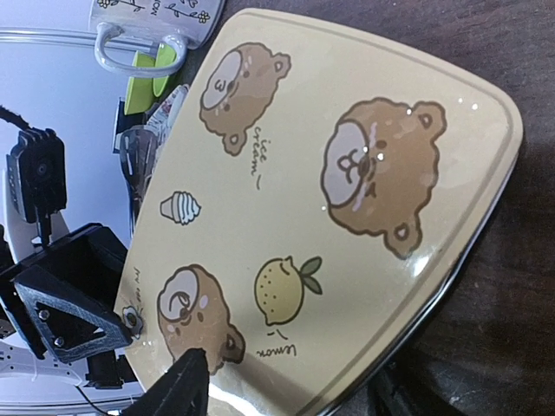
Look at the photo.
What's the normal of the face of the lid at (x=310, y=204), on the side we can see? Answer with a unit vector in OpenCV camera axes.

[-0.56, -0.05, -0.82]

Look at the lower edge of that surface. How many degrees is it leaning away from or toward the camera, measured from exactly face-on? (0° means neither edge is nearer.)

Toward by 4°

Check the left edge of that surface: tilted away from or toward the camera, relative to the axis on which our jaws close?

Away

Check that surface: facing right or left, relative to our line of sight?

Left

